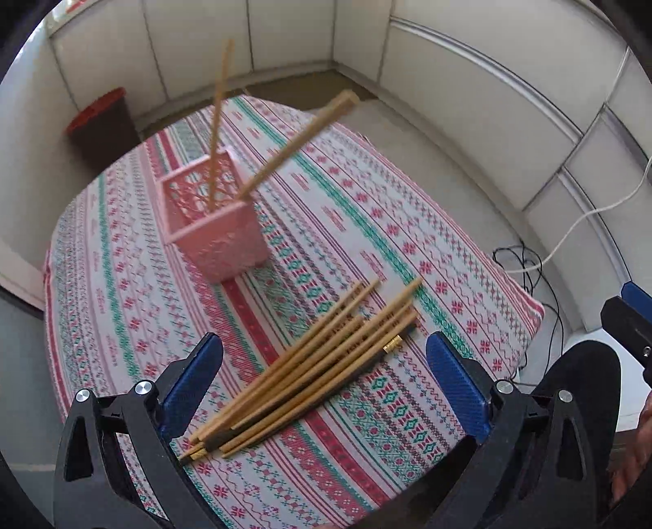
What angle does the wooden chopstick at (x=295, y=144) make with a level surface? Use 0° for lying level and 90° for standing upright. 51 deg.
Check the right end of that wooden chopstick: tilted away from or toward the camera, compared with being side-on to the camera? Toward.
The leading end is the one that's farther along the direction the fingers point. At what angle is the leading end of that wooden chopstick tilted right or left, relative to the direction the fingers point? Left by 43 deg.
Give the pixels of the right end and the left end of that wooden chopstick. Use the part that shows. (x=357, y=96) and (x=237, y=199)
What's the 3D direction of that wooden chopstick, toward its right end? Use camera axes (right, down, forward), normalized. x=0.64, y=-0.16, z=-0.75
